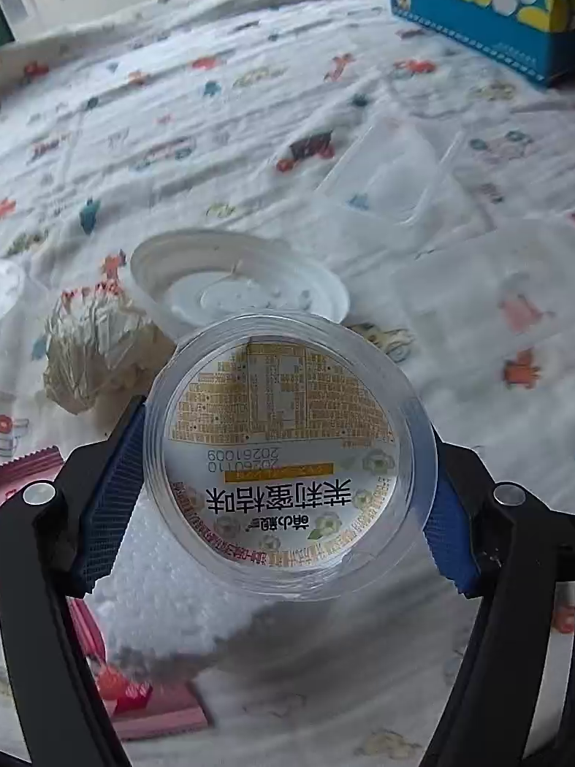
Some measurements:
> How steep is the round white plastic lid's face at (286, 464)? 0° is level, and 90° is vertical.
16 degrees
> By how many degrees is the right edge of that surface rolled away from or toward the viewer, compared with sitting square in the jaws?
6 degrees toward the viewer
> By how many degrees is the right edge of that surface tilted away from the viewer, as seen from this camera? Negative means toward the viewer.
-5
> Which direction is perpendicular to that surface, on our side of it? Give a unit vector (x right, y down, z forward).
x=-0.08, y=-0.15, z=-0.98
